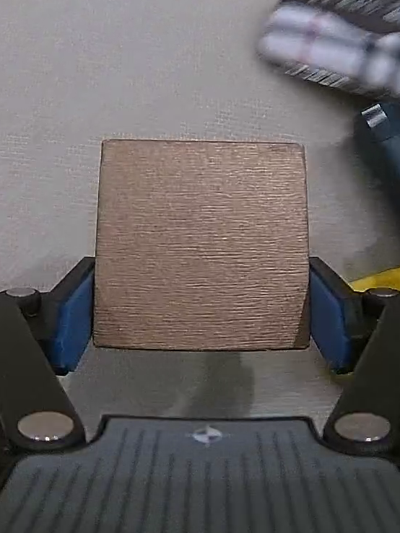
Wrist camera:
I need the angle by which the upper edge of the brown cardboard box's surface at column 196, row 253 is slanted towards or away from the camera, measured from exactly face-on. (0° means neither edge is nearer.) 6 degrees away.
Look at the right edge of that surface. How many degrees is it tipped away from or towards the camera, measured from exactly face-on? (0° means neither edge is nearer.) 0 degrees.
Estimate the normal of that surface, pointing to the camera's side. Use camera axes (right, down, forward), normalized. [0.00, -0.08, -1.00]
